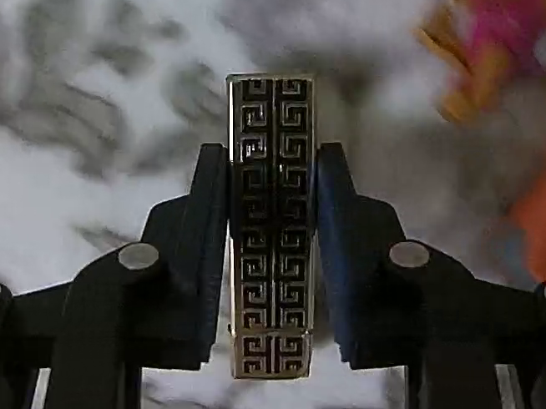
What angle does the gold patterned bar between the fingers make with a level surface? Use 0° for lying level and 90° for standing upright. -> 13°.
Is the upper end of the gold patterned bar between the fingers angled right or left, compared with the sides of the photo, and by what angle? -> Left by 1°.
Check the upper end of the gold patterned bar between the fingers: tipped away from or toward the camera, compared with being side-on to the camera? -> Toward.
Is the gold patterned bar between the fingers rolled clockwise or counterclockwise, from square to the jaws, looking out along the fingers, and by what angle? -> Counterclockwise by 2°.
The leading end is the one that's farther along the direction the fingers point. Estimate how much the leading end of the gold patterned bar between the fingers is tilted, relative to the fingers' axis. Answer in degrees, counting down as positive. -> -75
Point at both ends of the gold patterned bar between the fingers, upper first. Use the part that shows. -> <267, 75> and <275, 378>
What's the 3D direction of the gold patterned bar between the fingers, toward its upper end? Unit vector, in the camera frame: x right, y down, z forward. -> [-0.02, -0.94, -0.35]
